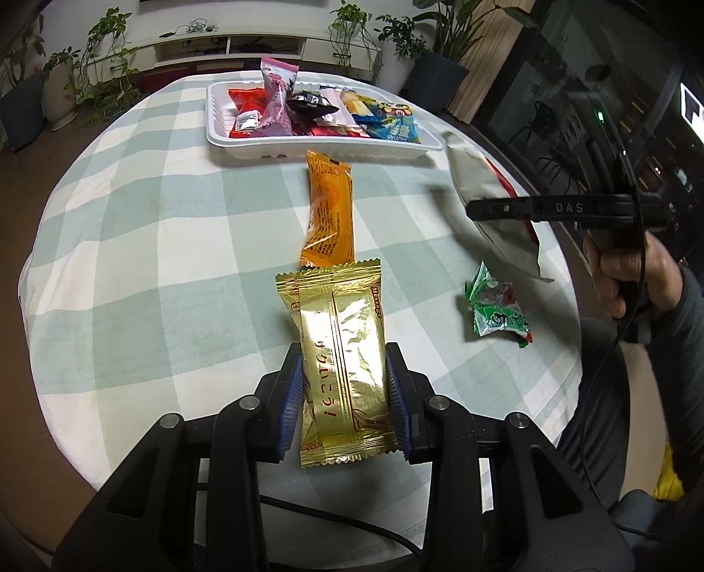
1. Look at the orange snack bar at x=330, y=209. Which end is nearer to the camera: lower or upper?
the lower end
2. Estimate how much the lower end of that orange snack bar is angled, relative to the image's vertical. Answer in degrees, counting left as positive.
0
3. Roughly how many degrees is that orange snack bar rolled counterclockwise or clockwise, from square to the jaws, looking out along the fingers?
counterclockwise by 2°
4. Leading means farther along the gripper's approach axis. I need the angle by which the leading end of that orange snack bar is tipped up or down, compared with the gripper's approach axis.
up by 50°
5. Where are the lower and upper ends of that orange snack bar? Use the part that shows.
x=330, y=267 and x=331, y=151
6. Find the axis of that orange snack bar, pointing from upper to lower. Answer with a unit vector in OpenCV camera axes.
(0.03, 0.92, -0.40)
